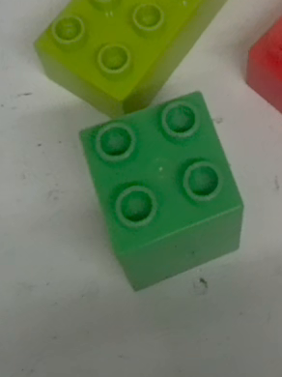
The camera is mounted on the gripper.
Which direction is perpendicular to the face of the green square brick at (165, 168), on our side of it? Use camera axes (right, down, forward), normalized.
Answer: (-0.08, -0.33, -0.94)
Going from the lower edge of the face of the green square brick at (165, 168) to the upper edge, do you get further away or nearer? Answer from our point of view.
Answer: further away
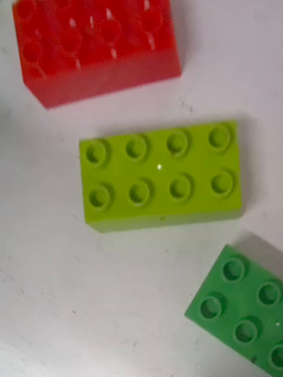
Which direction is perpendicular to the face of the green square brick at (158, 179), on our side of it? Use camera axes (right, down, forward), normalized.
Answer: (-0.20, -0.31, -0.93)
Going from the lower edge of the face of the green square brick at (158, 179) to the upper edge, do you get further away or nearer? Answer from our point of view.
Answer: further away
